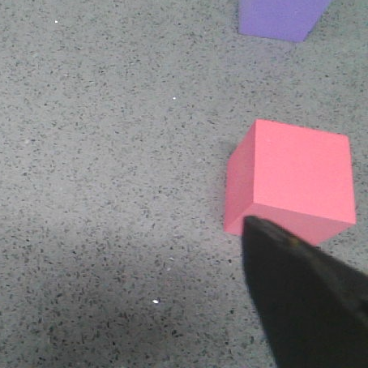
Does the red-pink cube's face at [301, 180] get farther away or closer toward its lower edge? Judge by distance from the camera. Closer.
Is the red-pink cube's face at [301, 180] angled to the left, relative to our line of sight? No.
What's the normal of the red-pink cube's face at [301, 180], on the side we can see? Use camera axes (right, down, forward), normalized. [0.20, -0.39, -0.90]
